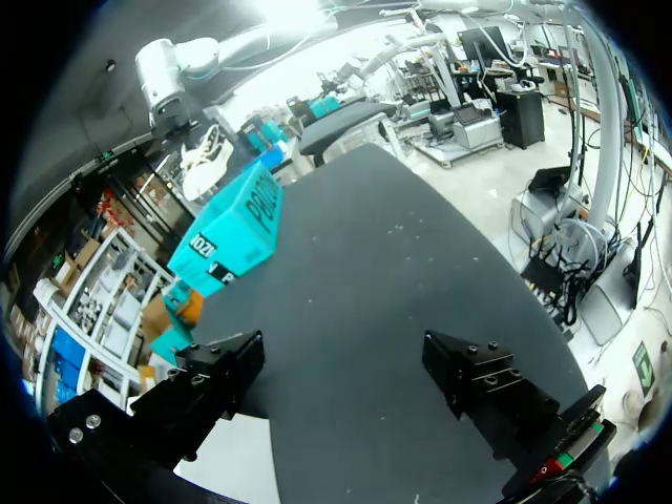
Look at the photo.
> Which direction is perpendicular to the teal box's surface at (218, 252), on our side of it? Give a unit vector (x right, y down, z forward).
[0.16, 0.60, -0.78]
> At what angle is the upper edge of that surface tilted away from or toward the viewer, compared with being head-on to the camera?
Toward the viewer by 39°.
